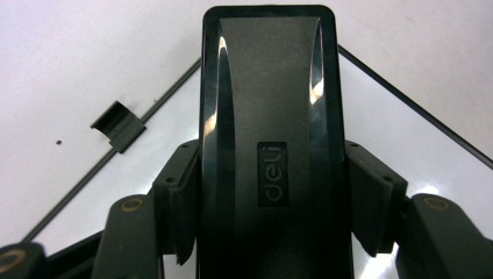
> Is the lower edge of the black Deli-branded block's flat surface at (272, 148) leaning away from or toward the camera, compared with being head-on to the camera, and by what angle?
6 degrees toward the camera
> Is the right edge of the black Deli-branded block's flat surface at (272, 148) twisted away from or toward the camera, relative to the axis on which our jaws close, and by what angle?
2 degrees toward the camera
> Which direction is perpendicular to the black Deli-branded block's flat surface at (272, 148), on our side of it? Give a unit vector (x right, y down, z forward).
(-0.03, -0.13, -0.99)
